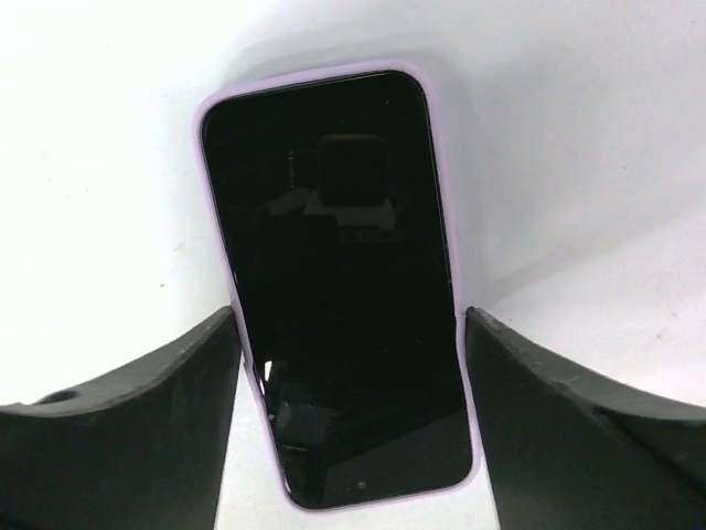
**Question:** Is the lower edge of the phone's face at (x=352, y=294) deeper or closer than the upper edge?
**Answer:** deeper

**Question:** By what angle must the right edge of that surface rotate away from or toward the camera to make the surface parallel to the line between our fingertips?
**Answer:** 0 degrees

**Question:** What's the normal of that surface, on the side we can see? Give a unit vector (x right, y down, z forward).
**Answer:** [-0.01, 0.23, -0.97]

